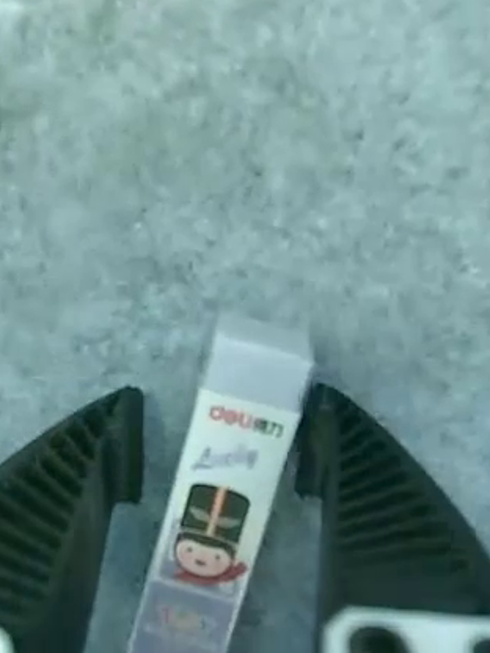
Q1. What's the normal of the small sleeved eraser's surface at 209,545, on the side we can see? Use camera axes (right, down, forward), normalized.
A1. x=0.00, y=0.28, z=-0.96

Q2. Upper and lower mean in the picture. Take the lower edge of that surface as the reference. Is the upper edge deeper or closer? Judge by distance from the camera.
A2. closer

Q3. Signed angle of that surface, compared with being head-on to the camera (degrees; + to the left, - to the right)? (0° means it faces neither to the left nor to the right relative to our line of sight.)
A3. 3

